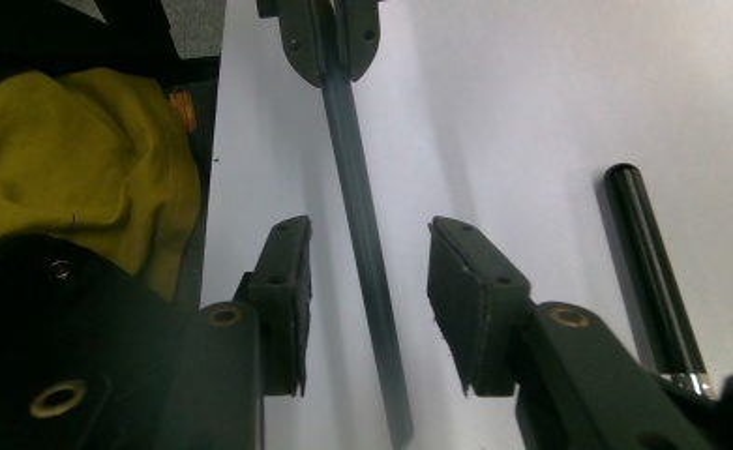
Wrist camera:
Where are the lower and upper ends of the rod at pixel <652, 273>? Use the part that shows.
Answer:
<690, 396> and <619, 165>
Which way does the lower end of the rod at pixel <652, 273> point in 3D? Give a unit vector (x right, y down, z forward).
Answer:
x=0.06, y=0.94, z=-0.34
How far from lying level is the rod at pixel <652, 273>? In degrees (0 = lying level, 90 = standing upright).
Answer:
1°
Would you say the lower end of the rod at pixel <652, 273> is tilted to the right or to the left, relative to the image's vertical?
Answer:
right
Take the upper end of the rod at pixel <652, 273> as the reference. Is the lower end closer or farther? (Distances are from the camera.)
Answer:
closer
